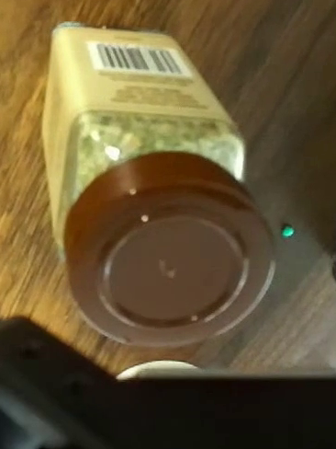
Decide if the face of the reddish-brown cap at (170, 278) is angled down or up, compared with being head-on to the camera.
down
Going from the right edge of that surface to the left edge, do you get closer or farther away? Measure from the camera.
closer
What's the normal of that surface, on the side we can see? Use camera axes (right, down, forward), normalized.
[0.20, 0.57, -0.80]
